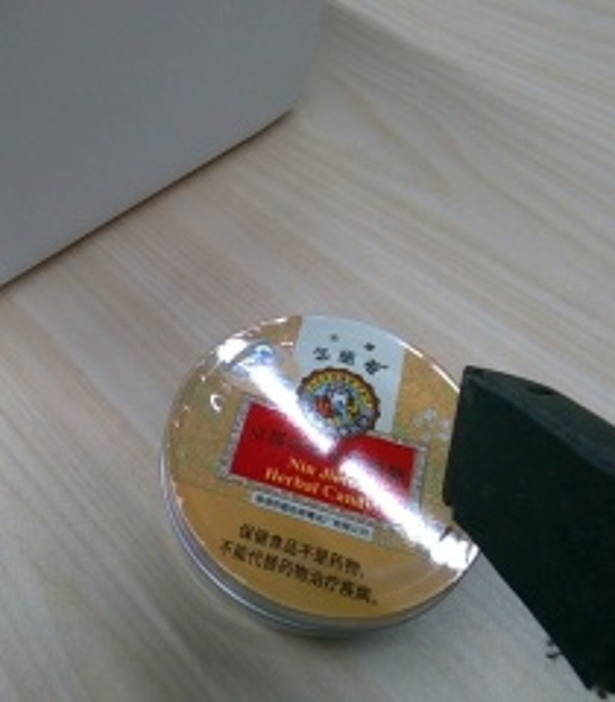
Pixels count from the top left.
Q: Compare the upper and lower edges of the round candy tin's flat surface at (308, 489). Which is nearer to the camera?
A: The lower edge
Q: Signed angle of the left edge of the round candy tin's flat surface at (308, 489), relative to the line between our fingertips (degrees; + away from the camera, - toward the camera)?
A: 2
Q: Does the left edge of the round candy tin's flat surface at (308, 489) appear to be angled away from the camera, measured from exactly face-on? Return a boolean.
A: False
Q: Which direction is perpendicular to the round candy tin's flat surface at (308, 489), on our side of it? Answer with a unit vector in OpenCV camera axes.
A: (0.17, -0.54, -0.83)
